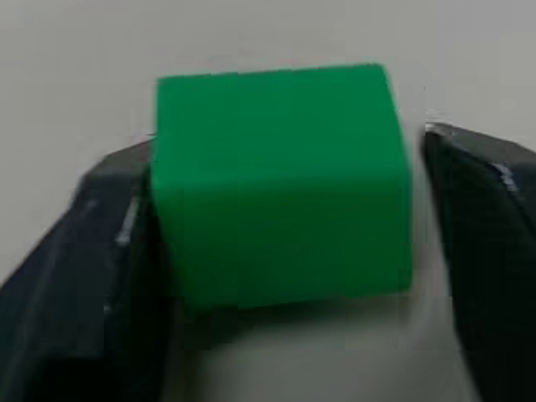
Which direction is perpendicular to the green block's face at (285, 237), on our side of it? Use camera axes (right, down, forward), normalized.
[0.09, 0.61, -0.79]
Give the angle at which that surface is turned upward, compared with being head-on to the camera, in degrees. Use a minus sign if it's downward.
-41
